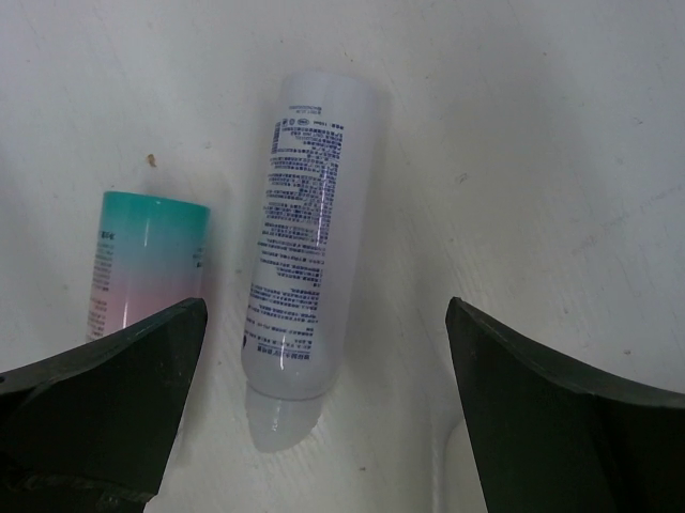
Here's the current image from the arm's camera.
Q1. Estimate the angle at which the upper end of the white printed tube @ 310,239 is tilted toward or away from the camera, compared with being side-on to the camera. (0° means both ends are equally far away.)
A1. 0°

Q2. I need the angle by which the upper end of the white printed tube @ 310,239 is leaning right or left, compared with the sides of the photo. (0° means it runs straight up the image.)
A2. right by 8°

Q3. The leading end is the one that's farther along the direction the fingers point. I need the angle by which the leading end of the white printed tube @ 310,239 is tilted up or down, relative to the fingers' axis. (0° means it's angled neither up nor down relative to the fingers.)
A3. up by 42°

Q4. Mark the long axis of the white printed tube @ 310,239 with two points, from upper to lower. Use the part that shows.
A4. 332,74 and 289,399

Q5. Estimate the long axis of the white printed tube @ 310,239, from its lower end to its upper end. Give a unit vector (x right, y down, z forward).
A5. (0.13, -0.99, -0.03)

